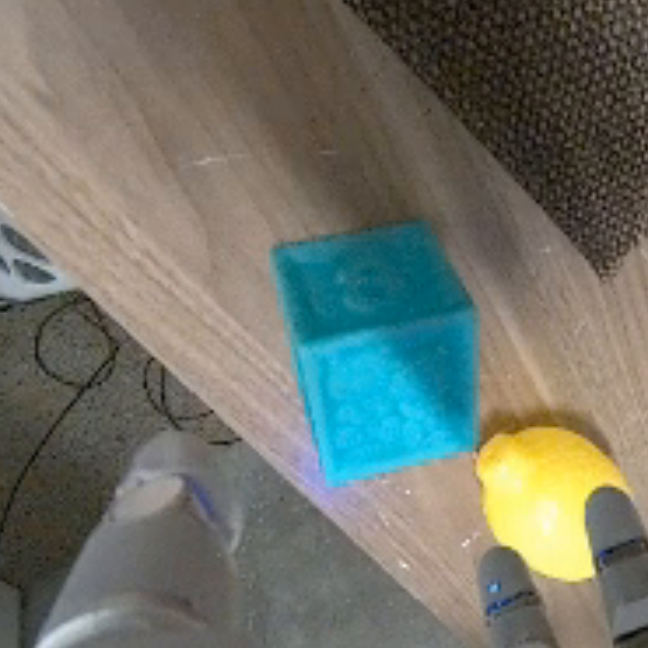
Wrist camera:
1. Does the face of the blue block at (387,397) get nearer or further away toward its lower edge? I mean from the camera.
further away
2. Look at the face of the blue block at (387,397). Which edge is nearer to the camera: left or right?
left
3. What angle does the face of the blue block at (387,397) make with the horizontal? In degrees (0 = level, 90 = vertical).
1 deg
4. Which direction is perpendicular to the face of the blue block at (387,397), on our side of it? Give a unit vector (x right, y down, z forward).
[0.20, 0.55, -0.81]
